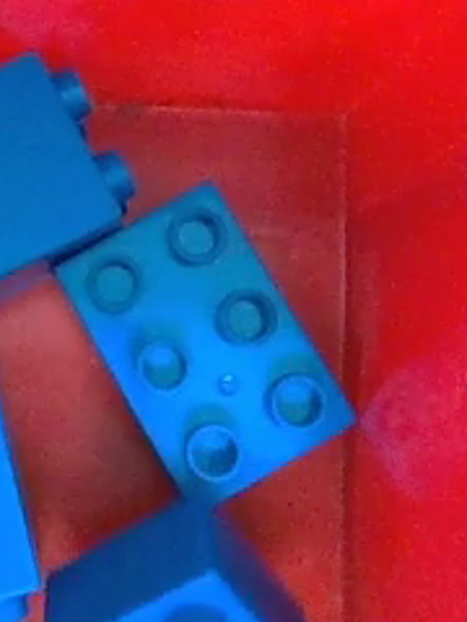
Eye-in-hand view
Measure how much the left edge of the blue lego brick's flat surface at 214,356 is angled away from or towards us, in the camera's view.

Towards us by 9 degrees.

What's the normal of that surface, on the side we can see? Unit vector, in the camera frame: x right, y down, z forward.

x=0.17, y=-0.03, z=-0.98

